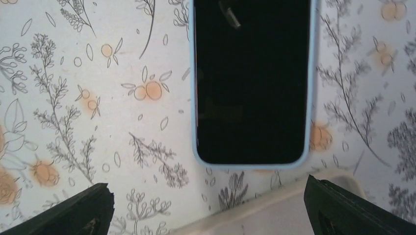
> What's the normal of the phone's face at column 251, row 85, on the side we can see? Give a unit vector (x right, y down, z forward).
(-0.05, 0.12, -0.99)
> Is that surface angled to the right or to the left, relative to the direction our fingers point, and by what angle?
1° left
